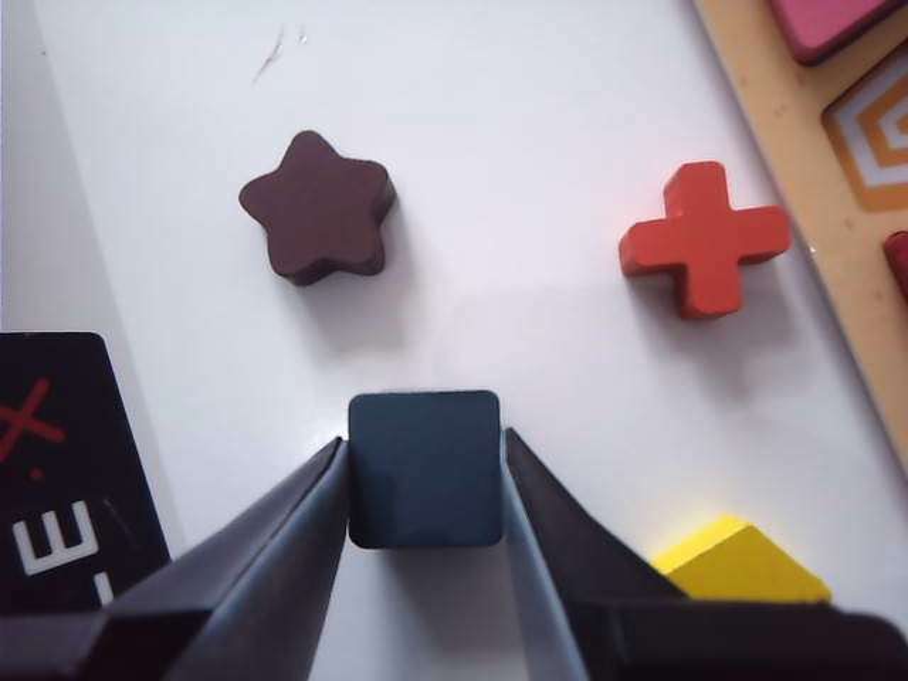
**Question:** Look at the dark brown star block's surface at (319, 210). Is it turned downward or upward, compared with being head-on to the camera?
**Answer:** upward

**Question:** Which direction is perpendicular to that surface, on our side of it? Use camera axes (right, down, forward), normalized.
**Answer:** x=-0.05, y=-0.08, z=-1.00

